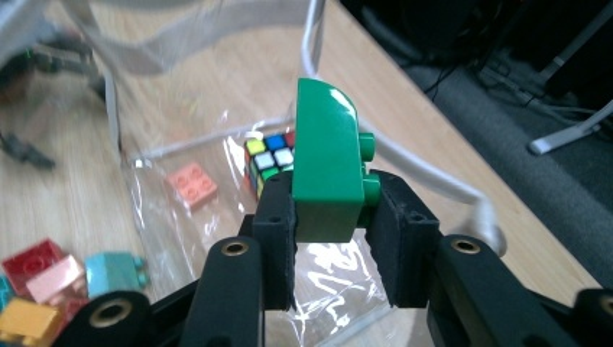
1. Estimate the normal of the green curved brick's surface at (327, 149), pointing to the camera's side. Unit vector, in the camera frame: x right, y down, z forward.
x=0.02, y=-0.51, z=-0.86
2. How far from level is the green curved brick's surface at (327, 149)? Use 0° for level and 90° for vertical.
10°
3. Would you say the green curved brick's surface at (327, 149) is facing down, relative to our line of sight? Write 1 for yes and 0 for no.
0
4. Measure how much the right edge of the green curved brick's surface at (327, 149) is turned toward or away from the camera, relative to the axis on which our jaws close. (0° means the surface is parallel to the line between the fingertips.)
away from the camera by 1°
